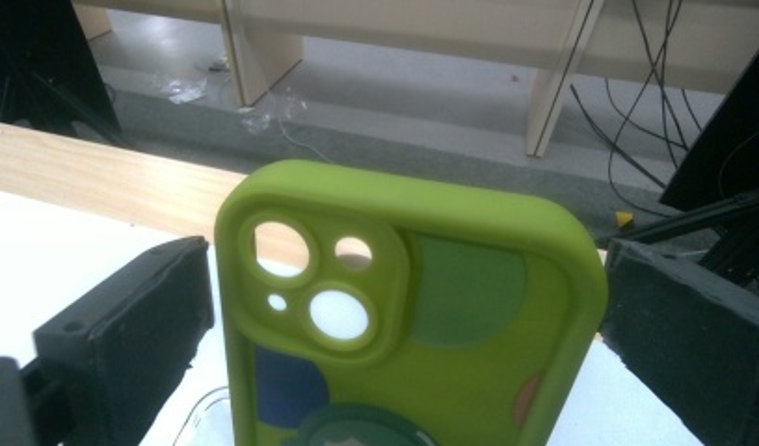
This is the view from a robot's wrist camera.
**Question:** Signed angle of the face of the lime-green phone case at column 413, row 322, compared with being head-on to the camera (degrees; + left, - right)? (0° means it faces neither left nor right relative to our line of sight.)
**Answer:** 7

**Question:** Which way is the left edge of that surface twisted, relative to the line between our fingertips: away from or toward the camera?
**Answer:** Away

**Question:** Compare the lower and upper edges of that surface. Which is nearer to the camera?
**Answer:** Upper

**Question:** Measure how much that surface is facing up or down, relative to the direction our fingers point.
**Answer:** 8° down

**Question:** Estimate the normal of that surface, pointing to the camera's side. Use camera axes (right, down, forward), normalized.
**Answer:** (-0.16, 0.42, -0.89)

